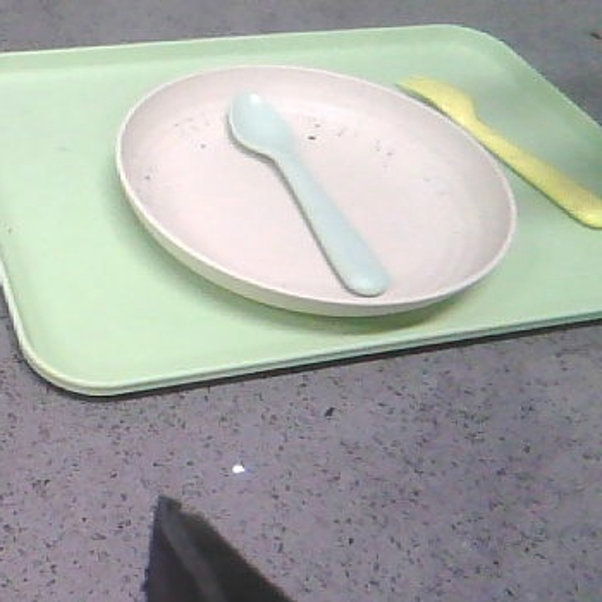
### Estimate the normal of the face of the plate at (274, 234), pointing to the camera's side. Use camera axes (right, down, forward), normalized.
x=0.24, y=-0.72, z=-0.65

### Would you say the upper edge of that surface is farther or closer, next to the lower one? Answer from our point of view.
Farther

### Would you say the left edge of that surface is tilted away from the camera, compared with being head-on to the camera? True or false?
False

